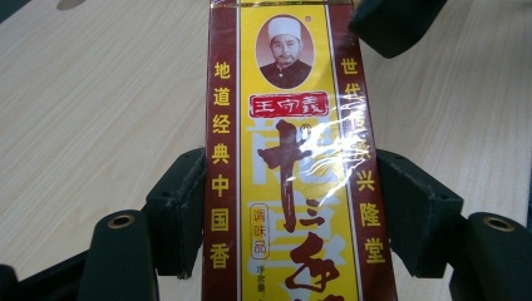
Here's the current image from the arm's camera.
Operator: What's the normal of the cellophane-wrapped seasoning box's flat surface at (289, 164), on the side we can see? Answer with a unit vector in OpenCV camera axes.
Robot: [-0.02, -0.29, -0.96]
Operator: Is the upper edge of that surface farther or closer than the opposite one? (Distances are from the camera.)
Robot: Farther
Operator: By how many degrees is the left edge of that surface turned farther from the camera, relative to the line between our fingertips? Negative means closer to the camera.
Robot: 1
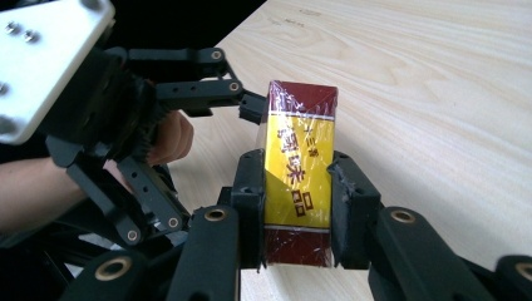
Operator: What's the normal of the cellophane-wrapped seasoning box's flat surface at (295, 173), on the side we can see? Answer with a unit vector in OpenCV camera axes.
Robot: [-0.02, -0.14, -0.99]
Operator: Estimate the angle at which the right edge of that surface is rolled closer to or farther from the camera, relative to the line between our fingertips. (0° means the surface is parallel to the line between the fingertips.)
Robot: 2 deg closer
